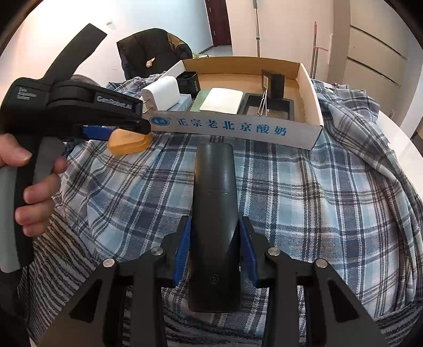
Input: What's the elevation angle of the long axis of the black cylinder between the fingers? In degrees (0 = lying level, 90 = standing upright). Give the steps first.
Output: Ends: upper (215,142); lower (214,313)
Axis, lower to upper (right, down, forward): x=0.01, y=-0.84, z=0.55
Up: x=-0.15, y=-0.57, z=-0.81
Result: 2°
